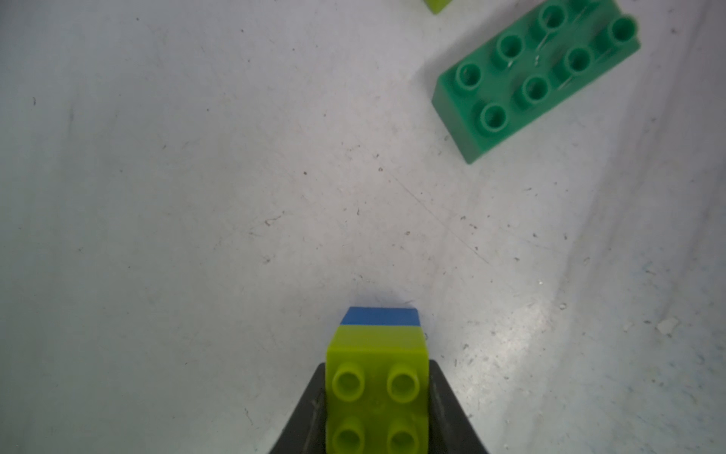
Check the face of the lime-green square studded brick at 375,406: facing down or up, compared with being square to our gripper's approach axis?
Up.
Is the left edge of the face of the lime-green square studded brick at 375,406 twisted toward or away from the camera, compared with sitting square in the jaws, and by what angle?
Toward by 1°.
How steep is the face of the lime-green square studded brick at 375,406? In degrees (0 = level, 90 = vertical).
7°.
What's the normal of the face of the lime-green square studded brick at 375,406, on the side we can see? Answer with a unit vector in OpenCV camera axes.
[-0.03, -0.04, -1.00]
